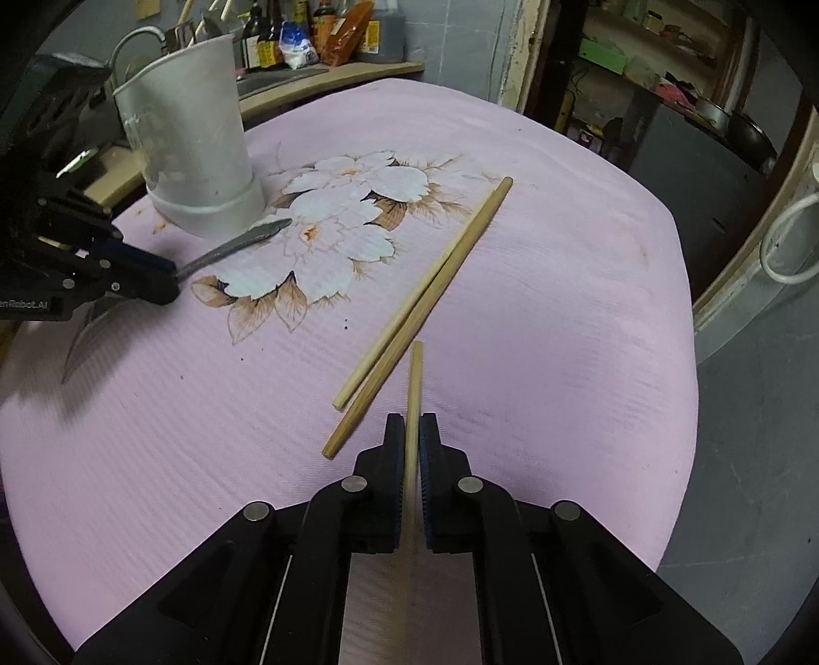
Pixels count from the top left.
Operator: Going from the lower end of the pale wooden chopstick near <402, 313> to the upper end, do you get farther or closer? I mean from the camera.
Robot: farther
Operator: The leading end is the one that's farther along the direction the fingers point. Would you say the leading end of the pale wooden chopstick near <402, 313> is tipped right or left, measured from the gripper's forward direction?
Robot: right
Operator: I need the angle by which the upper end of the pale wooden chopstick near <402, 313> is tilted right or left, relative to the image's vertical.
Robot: 36° right
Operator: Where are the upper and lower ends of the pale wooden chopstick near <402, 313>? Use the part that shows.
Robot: <471, 220> and <335, 408>
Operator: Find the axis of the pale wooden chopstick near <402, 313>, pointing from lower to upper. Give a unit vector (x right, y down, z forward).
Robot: [0.48, -0.71, 0.51]
